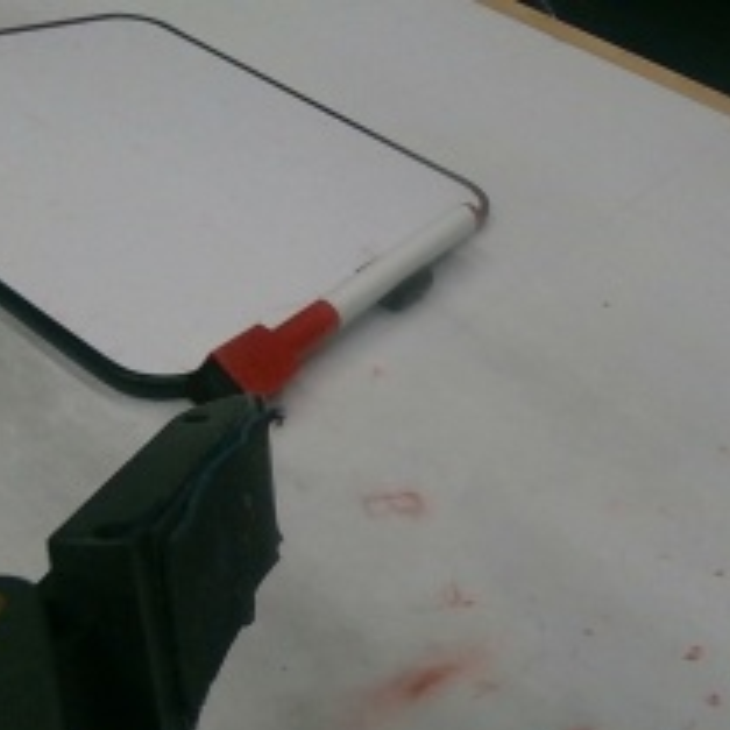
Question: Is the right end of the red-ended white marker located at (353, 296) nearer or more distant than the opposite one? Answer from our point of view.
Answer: More distant.

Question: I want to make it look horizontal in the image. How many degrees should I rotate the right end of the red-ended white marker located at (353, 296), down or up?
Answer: Turn it down by 35 degrees.

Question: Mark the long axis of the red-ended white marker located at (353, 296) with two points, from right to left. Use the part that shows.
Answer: (480, 206) and (225, 387)

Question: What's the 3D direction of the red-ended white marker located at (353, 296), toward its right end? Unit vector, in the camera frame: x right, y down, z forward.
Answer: [0.61, -0.50, 0.61]

